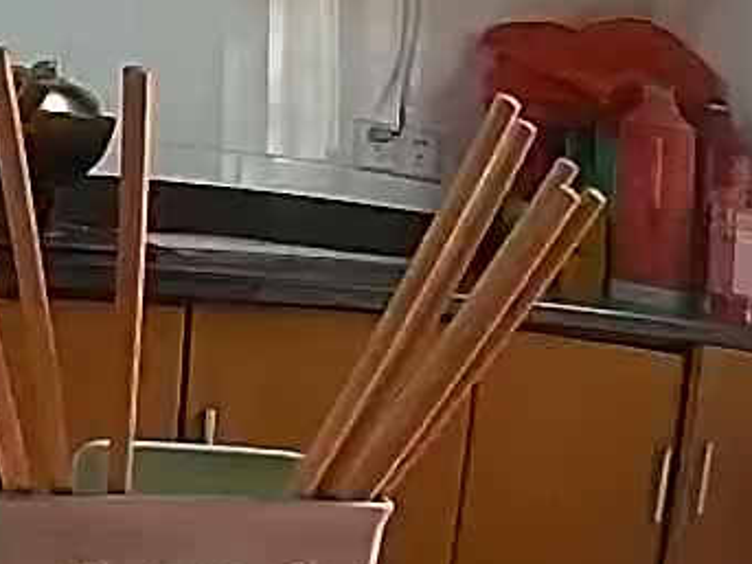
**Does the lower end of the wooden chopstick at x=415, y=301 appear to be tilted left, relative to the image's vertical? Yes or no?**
yes

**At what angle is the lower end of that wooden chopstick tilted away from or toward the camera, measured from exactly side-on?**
away from the camera by 6 degrees

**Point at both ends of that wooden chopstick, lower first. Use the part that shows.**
x=298, y=494 and x=524, y=106

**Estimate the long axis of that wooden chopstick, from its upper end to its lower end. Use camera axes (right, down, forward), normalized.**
[-0.52, 0.85, 0.11]

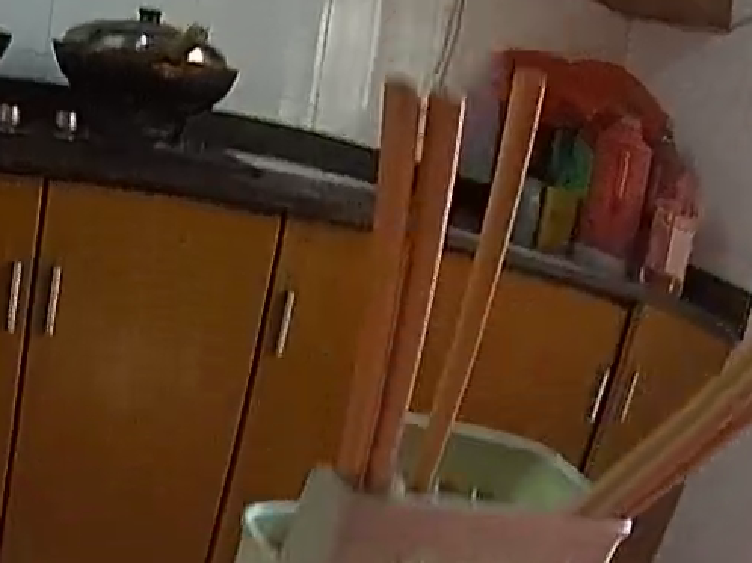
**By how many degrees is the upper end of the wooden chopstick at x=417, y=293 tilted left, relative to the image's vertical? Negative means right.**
-10

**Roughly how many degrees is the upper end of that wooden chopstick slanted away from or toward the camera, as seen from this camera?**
toward the camera by 39 degrees

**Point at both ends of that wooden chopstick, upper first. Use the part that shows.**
x=446, y=93 and x=373, y=492

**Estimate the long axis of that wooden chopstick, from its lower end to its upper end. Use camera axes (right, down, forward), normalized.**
[0.14, -0.78, -0.61]

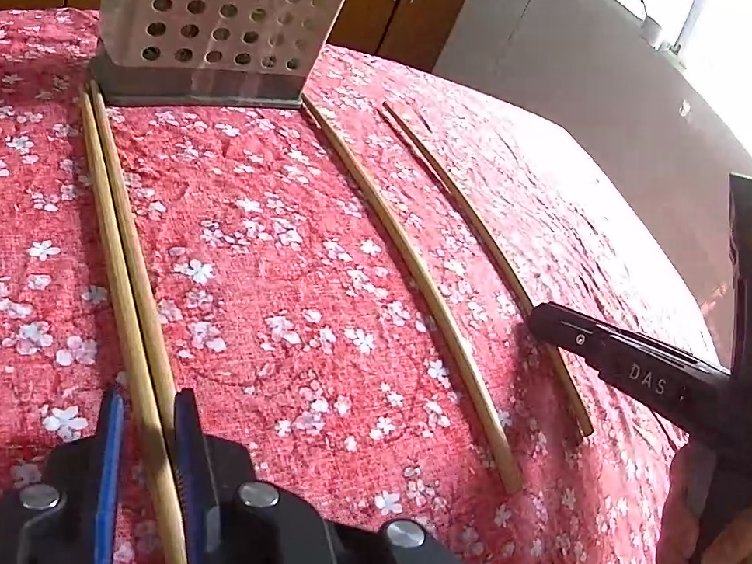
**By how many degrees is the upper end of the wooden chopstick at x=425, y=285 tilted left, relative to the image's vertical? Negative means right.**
28

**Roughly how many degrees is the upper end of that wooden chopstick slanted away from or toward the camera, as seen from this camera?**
away from the camera by 30 degrees

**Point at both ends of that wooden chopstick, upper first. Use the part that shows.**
x=301, y=95 and x=515, y=492

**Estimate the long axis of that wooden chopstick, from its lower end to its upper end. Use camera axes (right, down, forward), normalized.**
[-0.42, -0.79, 0.46]

